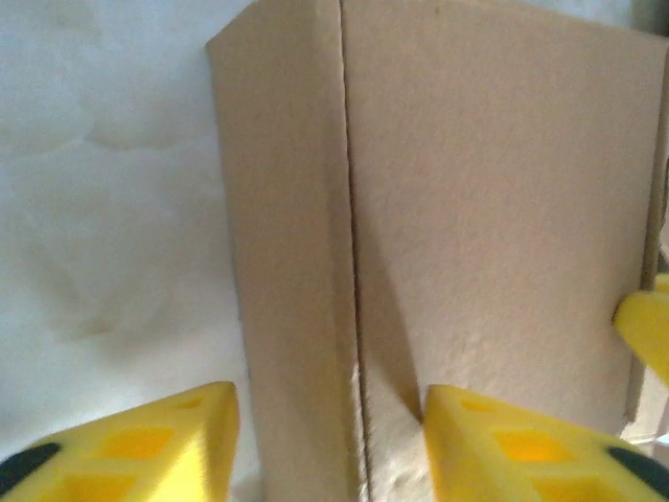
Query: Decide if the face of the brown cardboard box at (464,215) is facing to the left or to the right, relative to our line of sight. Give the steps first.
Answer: Normal (right, down, forward): x=0.57, y=0.13, z=-0.81
Result: right
